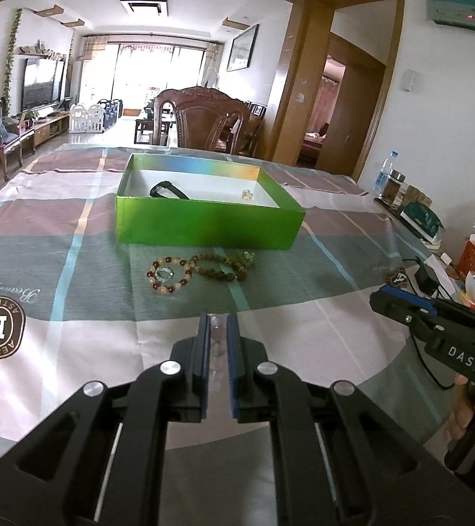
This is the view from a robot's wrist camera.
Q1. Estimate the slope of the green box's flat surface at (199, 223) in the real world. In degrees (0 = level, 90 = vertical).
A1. 90°

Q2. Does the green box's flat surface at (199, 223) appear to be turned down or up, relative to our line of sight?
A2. Down

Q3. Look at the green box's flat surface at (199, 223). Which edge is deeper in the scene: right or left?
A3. The right edge

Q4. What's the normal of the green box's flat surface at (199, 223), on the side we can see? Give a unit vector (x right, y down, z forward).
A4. (0.27, 0.66, -0.70)

